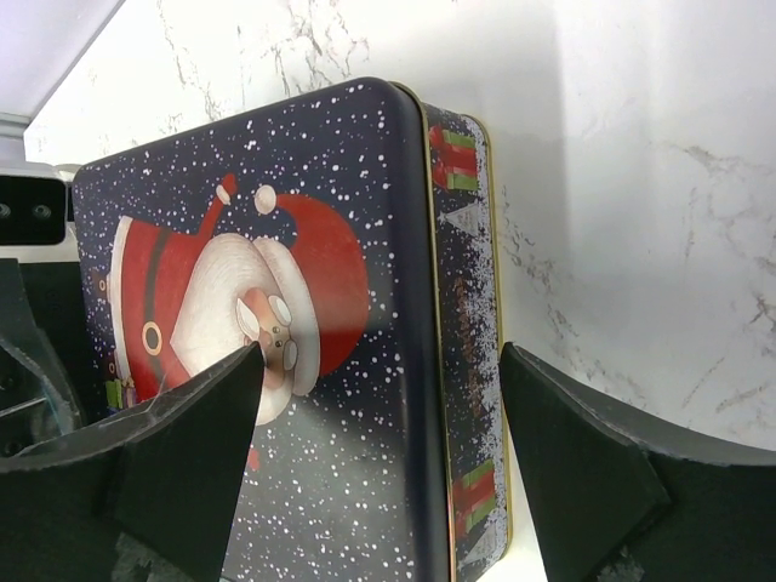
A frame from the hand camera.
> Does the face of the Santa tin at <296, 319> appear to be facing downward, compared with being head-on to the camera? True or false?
true
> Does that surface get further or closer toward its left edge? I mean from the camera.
further
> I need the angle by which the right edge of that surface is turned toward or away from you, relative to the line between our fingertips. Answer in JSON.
{"direction": "toward", "degrees": 33}
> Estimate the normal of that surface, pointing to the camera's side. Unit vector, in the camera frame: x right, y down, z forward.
x=-0.54, y=0.10, z=-0.84
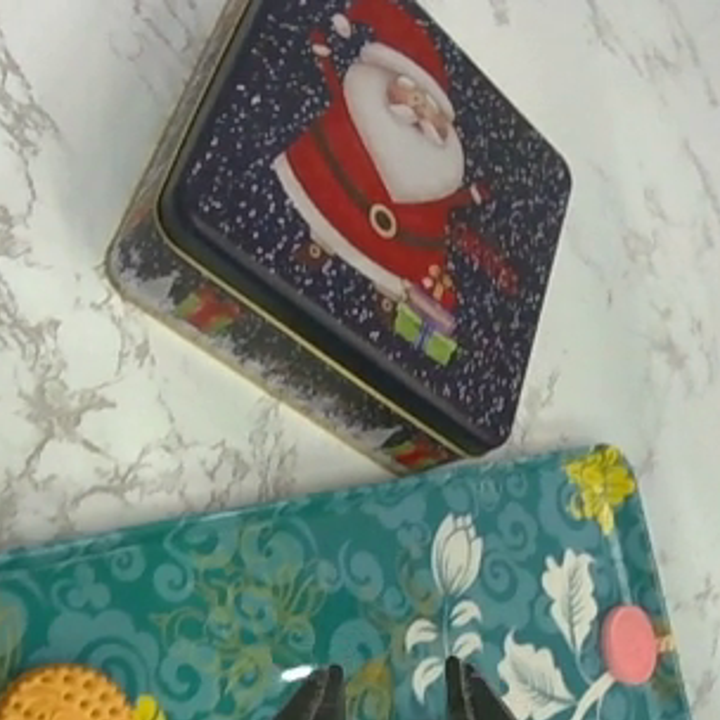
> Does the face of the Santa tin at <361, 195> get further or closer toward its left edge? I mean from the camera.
closer
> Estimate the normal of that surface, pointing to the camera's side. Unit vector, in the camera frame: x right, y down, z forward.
x=0.61, y=-0.28, z=-0.74
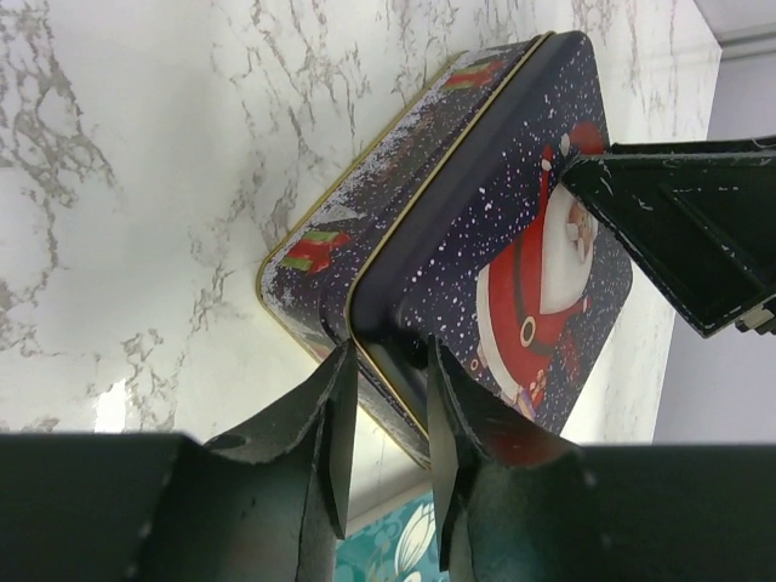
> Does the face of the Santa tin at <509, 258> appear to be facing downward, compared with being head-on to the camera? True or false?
true
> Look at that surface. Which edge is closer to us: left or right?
the left edge
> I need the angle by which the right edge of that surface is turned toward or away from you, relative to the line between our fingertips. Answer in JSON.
{"direction": "away", "degrees": 46}
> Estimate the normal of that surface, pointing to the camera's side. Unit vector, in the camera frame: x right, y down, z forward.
x=0.71, y=0.13, z=-0.69
